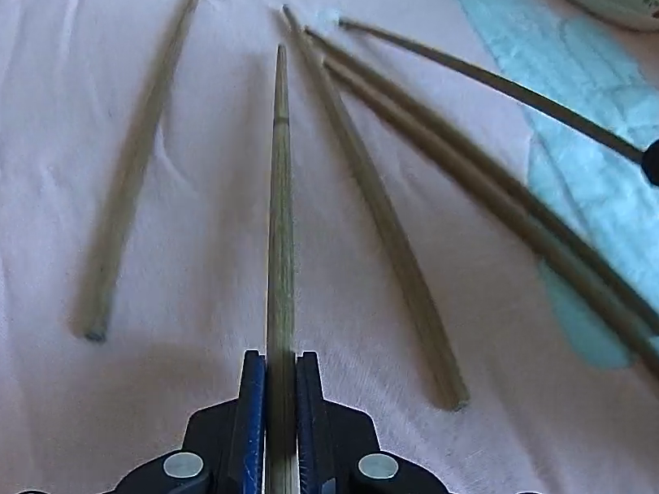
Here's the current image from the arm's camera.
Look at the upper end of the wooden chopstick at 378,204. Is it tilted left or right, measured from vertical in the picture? Left.
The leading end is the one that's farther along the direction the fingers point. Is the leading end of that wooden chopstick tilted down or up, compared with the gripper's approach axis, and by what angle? Up by 40 deg.
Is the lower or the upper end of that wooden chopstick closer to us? The lower end.
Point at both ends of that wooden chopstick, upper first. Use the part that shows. 284,6 and 460,408
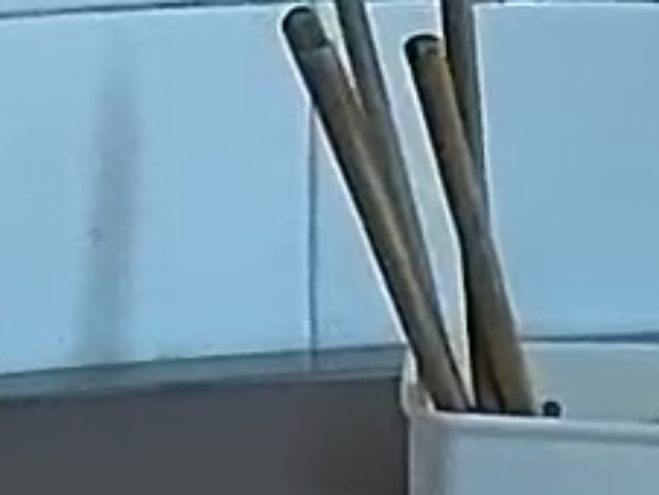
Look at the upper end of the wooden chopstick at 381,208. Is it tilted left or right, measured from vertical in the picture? Left.
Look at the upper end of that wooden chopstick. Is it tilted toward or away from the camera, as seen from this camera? Toward the camera.
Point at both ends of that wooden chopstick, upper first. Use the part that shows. 305,3 and 457,414
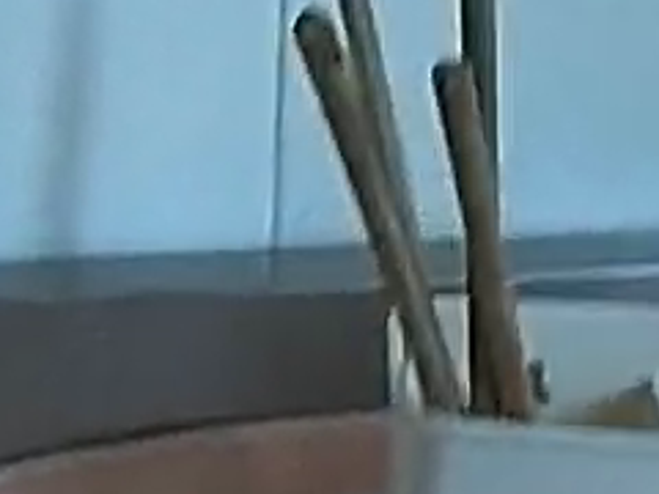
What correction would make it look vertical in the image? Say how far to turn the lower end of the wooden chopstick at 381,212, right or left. Turn it left by 19 deg.
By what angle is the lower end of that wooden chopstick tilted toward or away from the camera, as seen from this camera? Away from the camera by 37 deg.
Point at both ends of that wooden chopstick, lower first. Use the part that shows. 450,416 and 311,8
